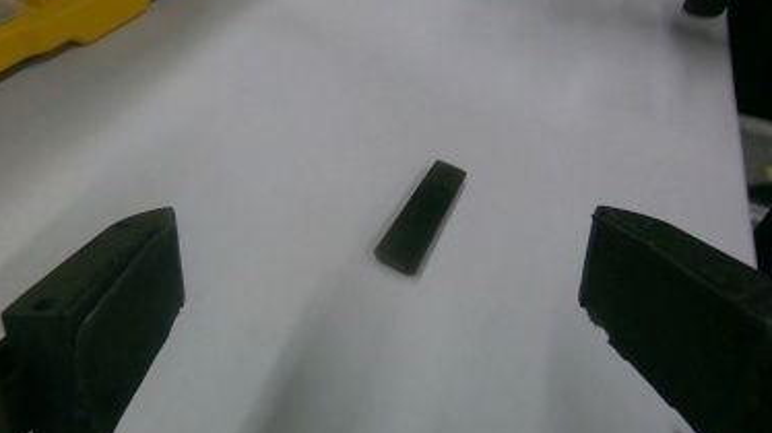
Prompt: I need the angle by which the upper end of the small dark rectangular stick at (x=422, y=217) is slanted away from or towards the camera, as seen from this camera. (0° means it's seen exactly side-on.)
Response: 39 deg away from the camera.

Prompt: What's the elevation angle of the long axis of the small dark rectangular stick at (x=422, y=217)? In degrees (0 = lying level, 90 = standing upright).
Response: 1 deg.

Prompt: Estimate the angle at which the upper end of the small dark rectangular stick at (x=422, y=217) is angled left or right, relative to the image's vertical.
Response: 31 deg right.

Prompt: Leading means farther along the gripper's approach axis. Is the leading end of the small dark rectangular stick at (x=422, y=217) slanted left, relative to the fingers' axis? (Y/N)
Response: N

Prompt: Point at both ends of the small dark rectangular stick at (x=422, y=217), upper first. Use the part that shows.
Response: (x=452, y=165) and (x=391, y=268)

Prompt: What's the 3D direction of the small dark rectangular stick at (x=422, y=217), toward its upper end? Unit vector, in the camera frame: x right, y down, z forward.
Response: [0.45, -0.68, 0.59]

